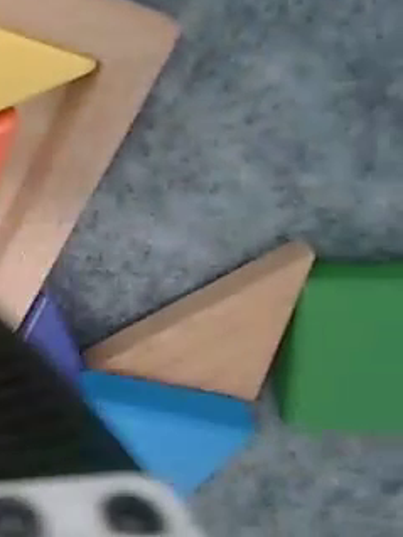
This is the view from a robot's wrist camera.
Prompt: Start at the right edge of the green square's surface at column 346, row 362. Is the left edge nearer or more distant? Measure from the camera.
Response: Nearer

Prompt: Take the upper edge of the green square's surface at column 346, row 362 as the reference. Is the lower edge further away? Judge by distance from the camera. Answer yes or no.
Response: Yes

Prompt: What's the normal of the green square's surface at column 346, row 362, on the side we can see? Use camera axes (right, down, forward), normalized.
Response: x=0.30, y=0.50, z=-0.81

